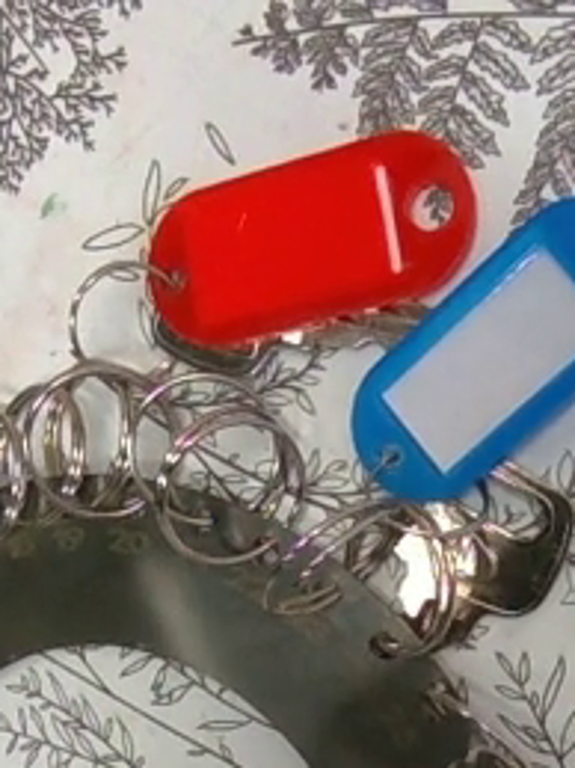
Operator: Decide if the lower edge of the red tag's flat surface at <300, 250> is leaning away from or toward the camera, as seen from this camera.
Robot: toward
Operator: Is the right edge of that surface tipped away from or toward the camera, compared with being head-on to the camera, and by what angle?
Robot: toward by 19 deg
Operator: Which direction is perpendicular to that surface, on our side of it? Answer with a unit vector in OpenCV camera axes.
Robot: (-0.34, -0.08, -0.94)
